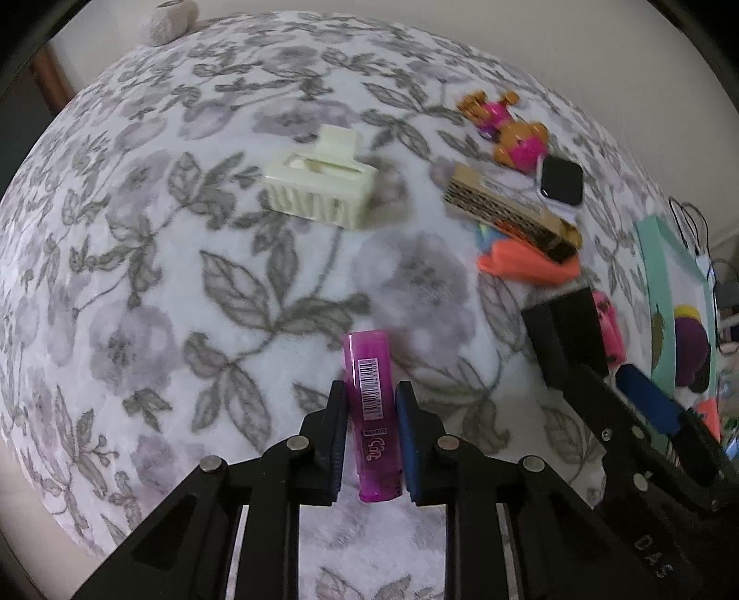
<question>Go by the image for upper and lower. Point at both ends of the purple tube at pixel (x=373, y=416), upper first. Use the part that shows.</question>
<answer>(x=364, y=331) and (x=382, y=501)</answer>
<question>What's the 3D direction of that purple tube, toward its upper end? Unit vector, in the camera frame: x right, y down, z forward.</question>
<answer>(-0.11, -0.98, 0.18)</answer>
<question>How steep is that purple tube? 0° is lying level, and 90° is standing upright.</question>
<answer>5 degrees</answer>
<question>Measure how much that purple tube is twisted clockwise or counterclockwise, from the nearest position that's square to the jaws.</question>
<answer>counterclockwise by 7 degrees</answer>
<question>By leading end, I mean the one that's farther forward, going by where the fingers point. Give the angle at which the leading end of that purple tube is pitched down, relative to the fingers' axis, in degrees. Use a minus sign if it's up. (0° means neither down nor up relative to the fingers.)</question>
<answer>-68</answer>
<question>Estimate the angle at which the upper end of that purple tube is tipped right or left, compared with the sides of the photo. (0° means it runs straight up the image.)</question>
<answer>left by 6 degrees</answer>
